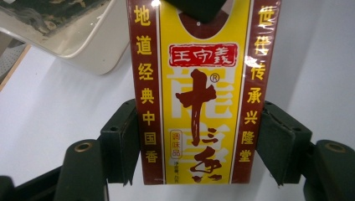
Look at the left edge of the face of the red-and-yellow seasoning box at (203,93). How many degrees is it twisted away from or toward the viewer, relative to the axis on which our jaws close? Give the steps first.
Normal (right, down, forward): (0.01, 0.30, -0.95)
Line between the fingertips: (1.00, 0.00, 0.00)
Result: 1 degree toward the viewer

